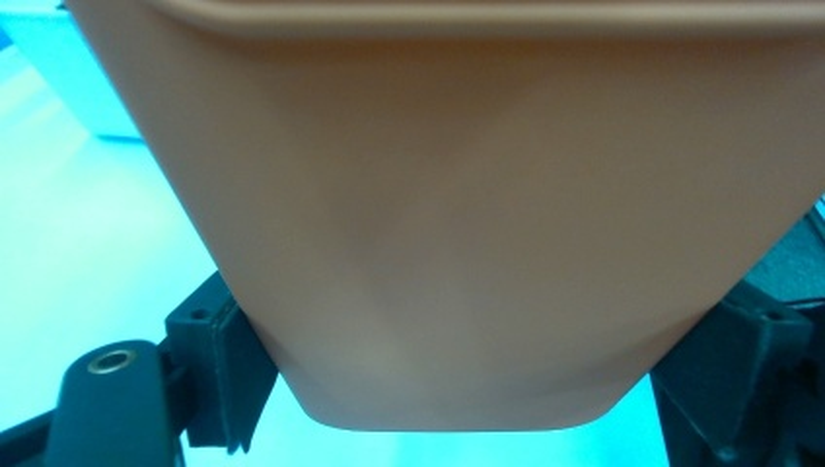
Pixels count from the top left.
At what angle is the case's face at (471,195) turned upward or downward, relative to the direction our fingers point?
30° downward
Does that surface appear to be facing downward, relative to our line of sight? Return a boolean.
true
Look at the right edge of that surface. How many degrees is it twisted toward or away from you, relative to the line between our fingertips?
0°
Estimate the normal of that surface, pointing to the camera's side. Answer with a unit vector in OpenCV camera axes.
x=-0.01, y=0.74, z=-0.68
